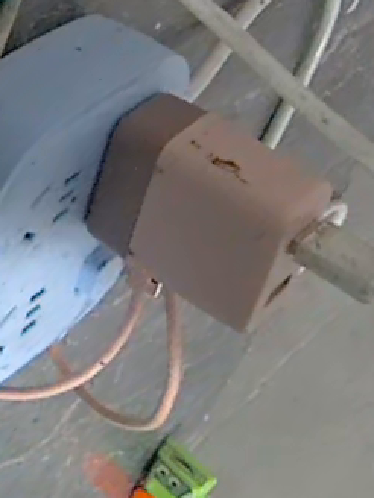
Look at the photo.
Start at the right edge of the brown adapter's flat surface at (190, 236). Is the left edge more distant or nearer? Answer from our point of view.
More distant.
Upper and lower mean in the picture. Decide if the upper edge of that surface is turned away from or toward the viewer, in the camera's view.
Toward the viewer.
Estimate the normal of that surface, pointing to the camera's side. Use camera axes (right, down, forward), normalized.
(-0.45, 0.35, -0.82)
